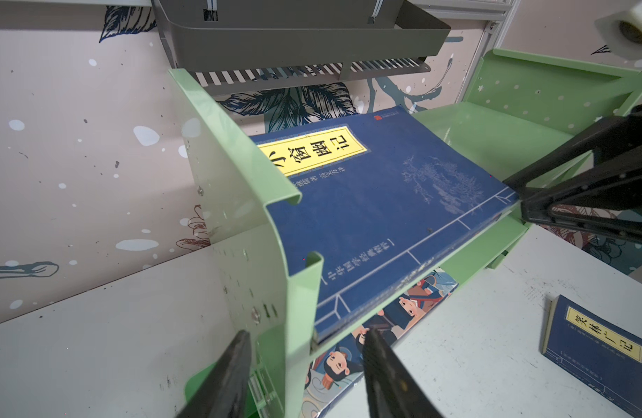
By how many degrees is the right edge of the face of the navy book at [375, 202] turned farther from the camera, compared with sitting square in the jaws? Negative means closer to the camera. 8
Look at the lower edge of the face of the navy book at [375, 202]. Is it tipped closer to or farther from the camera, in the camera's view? Closer
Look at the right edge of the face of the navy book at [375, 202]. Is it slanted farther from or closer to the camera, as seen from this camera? Farther
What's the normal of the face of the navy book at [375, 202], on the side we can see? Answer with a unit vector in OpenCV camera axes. x=0.19, y=-0.64, z=-0.75
